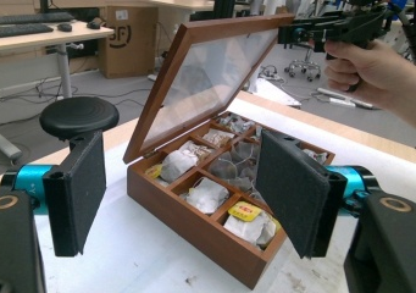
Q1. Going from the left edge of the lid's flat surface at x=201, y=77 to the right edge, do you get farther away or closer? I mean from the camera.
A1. farther away

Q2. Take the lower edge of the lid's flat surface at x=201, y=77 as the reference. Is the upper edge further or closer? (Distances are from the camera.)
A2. closer

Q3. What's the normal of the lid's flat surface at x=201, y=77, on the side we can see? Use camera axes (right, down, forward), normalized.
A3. x=0.71, y=0.68, z=-0.19

